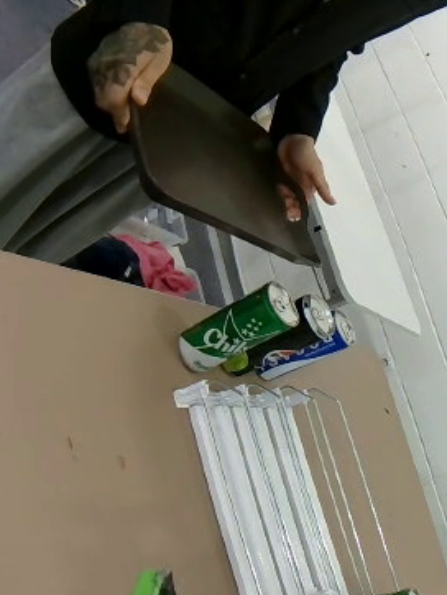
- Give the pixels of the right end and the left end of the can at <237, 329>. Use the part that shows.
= <292, 300> and <183, 359>
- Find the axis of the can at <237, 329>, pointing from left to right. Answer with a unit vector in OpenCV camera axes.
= (0.77, -0.44, -0.47)
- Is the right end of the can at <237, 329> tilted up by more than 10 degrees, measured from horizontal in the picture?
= yes
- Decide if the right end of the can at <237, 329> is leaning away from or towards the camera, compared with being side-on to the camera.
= towards
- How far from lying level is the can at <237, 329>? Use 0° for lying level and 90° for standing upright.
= 87 degrees
